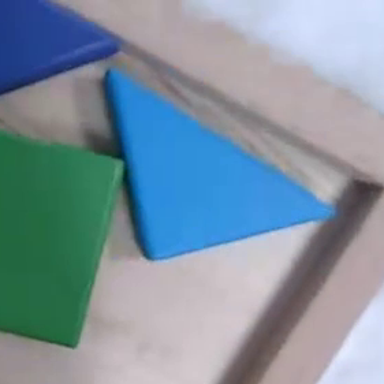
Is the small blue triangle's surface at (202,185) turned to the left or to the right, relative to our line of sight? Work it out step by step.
Normal (right, down, forward): [0.24, -0.04, -0.97]
Result: Right
